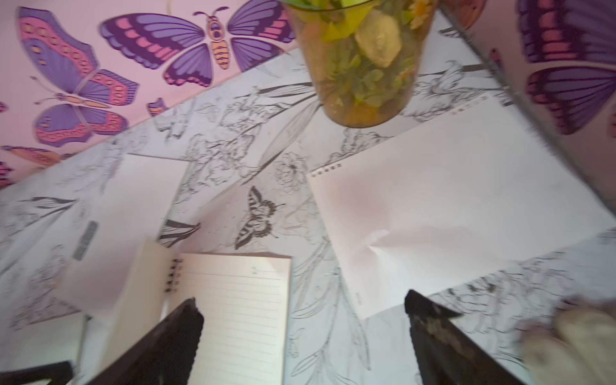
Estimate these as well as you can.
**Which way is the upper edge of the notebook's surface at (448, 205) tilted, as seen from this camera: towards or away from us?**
Away.

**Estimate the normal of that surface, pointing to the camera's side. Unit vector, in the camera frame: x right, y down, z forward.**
[-0.27, -0.35, -0.90]

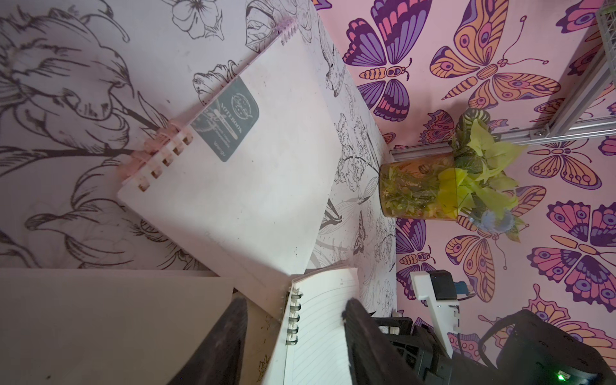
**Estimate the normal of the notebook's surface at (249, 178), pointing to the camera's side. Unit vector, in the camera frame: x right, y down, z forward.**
[0.85, -0.06, -0.52]

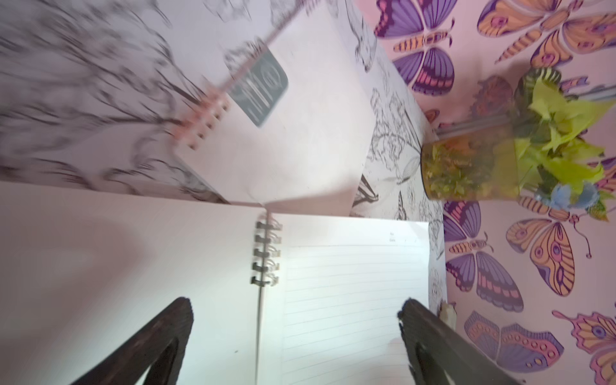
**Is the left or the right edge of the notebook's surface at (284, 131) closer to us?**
Left.

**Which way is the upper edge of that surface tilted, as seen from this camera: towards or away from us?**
Away.

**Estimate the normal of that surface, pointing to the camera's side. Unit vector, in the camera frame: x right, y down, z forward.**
[0.74, -0.10, -0.66]

